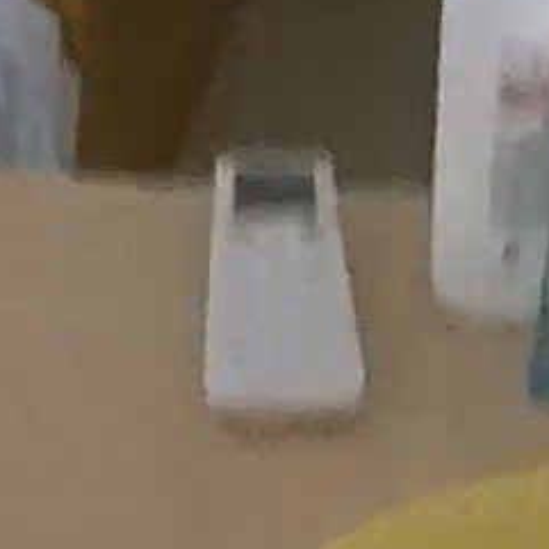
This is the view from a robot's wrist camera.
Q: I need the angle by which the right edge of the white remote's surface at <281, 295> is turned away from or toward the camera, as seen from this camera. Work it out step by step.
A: Normal (right, down, forward): [0.03, -0.89, -0.46]
Result: Away by 3 degrees.
